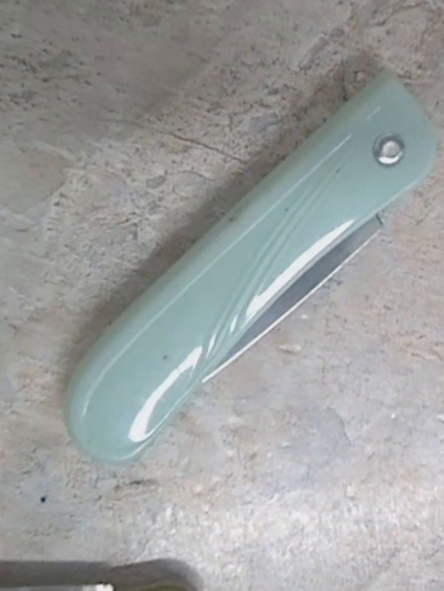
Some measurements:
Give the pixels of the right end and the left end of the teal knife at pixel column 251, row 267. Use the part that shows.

column 416, row 102 and column 76, row 442

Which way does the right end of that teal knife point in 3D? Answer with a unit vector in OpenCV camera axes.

[0.72, -0.68, -0.12]

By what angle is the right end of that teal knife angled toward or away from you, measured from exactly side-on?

5° toward me.

